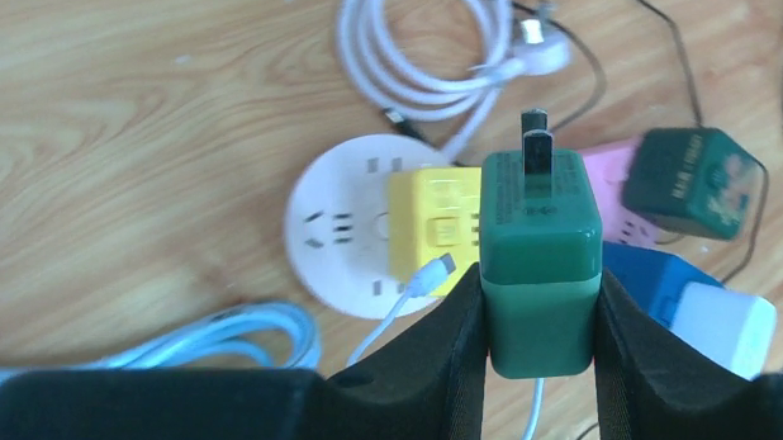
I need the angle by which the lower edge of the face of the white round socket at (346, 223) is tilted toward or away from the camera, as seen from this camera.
Away from the camera by 2 degrees.
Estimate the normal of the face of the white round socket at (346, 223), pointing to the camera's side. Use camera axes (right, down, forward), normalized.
[0.19, 0.04, -0.98]
